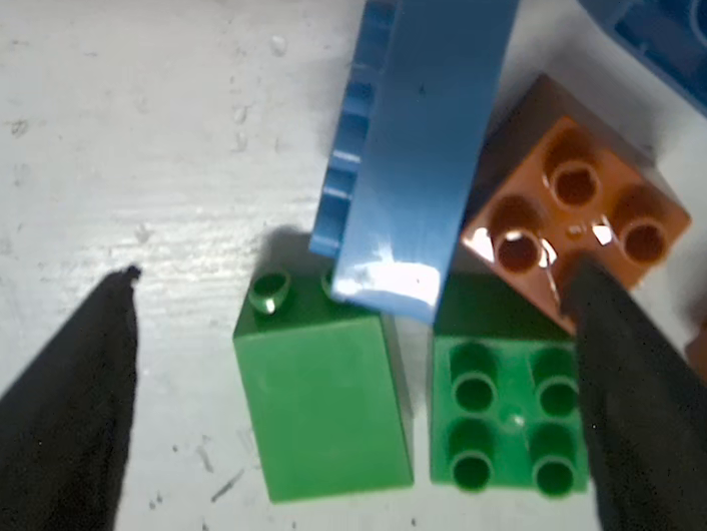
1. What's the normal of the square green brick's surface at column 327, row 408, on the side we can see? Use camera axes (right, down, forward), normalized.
[-0.07, 0.56, -0.82]
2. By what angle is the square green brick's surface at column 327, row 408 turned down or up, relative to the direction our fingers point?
18° up
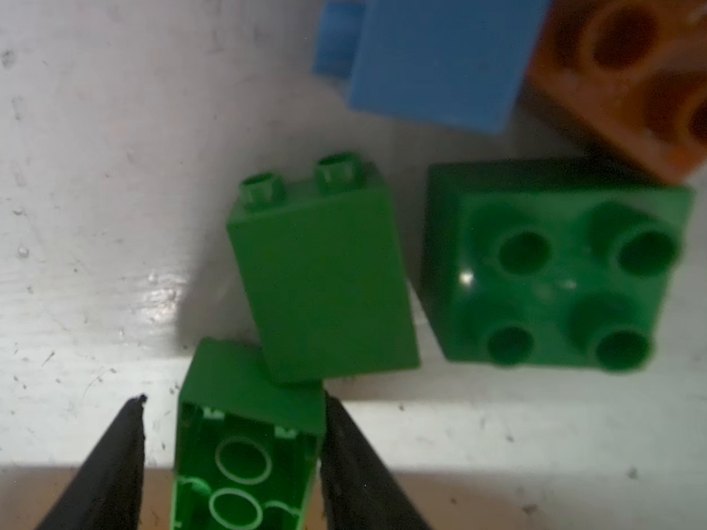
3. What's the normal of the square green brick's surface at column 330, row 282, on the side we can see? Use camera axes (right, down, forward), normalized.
[0.11, 0.47, -0.87]
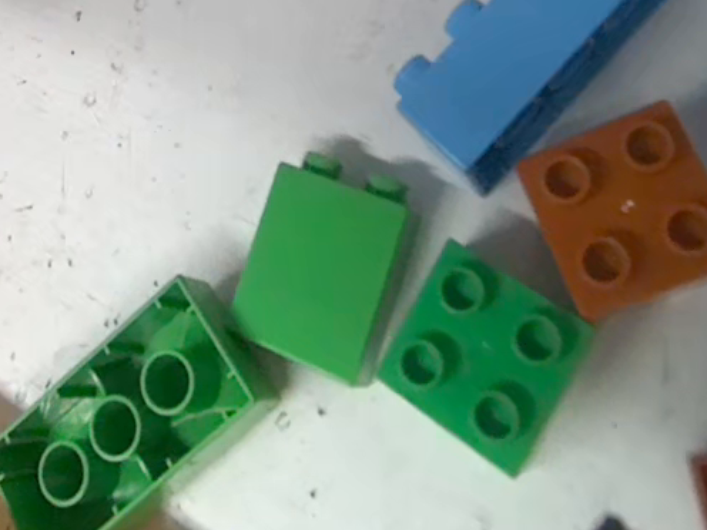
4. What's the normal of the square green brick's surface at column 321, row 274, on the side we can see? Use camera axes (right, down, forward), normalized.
[-0.23, -0.09, -0.97]
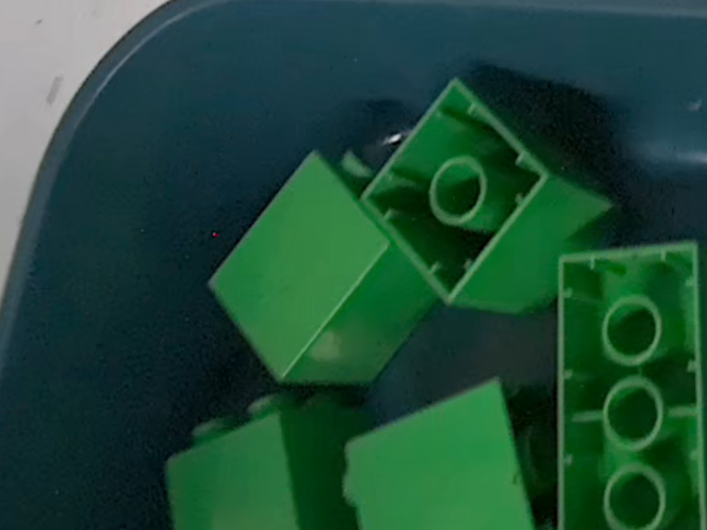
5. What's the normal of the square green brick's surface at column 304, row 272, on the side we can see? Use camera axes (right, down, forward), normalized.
[-0.60, -0.13, -0.79]
